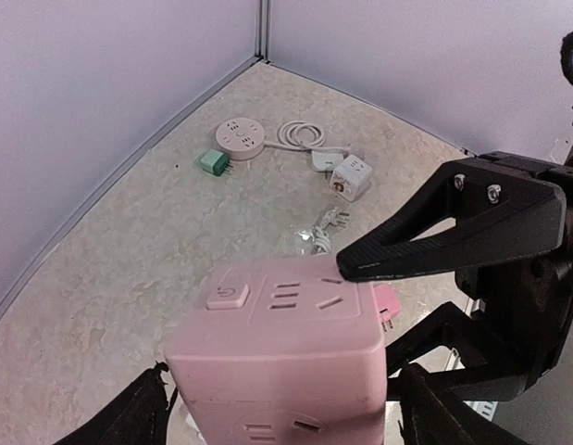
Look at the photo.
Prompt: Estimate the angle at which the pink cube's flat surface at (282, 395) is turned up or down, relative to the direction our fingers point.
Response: 7 degrees up

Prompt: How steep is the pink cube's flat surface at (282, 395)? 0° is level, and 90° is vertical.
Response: 51 degrees

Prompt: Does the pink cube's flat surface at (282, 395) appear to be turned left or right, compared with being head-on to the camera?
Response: left

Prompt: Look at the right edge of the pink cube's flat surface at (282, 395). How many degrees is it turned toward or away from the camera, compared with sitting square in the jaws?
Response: 7 degrees toward the camera

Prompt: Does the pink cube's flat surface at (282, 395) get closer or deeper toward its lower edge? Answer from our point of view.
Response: deeper

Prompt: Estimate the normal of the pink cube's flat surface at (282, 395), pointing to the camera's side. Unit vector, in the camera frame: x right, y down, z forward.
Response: (-0.10, 0.33, -0.94)

